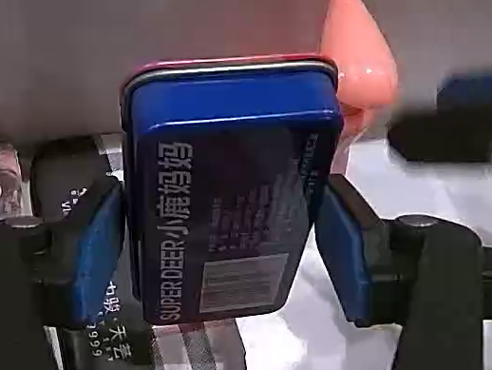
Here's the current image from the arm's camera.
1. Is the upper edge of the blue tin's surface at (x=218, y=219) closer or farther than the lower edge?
closer
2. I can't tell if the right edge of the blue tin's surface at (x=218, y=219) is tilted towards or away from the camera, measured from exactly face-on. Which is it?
away
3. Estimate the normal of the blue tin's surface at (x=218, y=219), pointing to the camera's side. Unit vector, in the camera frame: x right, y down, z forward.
[0.21, 0.72, -0.66]
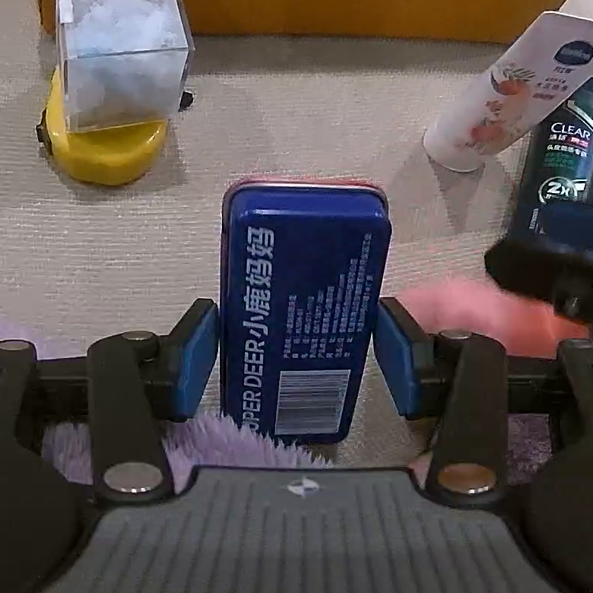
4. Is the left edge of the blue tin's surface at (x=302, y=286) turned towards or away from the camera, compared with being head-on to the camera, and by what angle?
towards by 5 degrees
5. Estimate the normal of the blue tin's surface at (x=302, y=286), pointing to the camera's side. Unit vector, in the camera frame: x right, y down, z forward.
[0.07, 0.41, -0.91]
